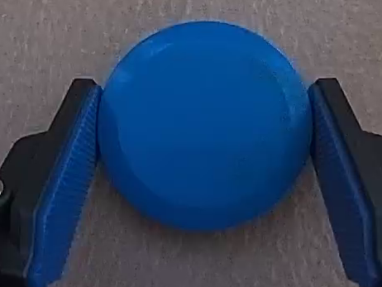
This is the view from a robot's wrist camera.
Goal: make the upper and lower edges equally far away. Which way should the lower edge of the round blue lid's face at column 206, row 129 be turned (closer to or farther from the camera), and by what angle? Turn it 1 degree closer to the camera.
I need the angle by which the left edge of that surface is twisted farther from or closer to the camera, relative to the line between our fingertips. 4 degrees farther from the camera.
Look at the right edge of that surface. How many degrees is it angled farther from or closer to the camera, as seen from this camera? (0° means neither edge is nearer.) 4 degrees closer to the camera.
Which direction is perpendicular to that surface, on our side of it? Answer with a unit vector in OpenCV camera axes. (-0.10, 0.04, -0.99)
